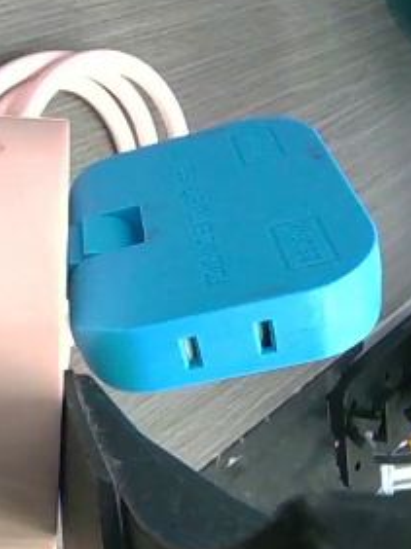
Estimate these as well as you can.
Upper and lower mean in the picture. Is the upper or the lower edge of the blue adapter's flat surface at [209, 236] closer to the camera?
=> lower
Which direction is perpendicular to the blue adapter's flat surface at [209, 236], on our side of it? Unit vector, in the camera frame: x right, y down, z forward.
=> x=-0.13, y=-0.75, z=-0.65
